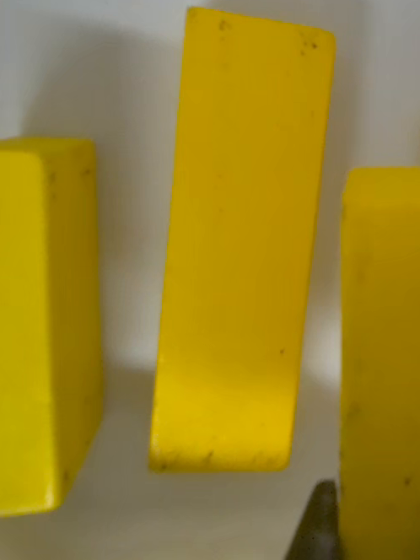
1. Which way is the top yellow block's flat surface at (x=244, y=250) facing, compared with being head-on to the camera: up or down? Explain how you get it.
Normal (right, down, forward): x=-0.06, y=0.27, z=-0.96
Result: down
